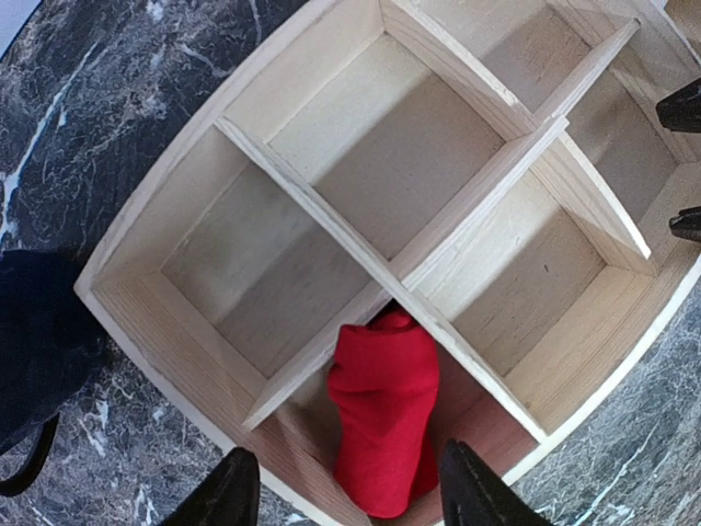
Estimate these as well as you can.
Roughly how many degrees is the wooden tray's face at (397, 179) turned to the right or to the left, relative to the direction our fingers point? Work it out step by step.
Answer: Normal (right, down, forward): (-0.04, 0.11, -0.99)
Fingers: (-0.02, -0.40, 0.92)
Result: 4° left
